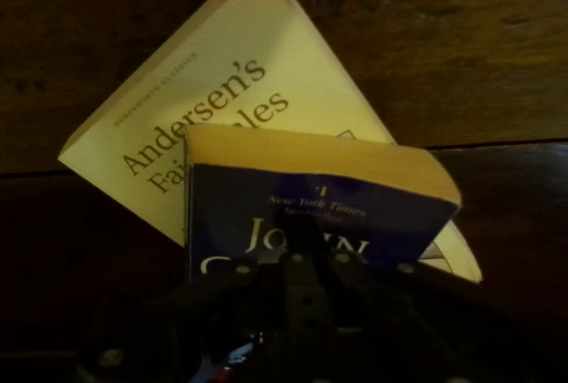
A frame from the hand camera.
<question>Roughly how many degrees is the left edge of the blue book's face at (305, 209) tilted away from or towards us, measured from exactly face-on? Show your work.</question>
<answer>Normal (right, down, forward): (0.03, 0.62, -0.79)
Result: 5 deg towards</answer>
